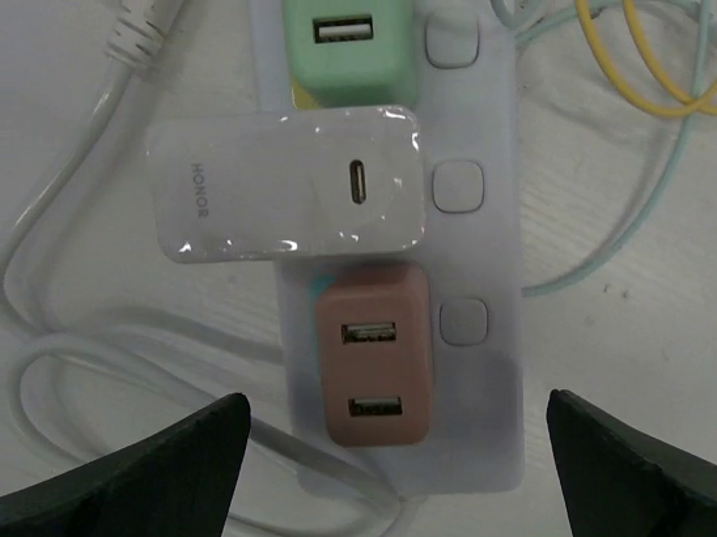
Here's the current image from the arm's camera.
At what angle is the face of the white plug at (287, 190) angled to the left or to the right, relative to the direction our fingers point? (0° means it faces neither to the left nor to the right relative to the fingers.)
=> 1 deg to the left
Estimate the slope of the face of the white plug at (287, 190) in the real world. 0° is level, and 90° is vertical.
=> 1 deg
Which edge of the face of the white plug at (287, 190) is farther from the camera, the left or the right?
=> the left edge
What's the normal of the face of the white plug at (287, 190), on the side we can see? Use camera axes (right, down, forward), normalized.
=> (-0.13, 0.09, -0.99)
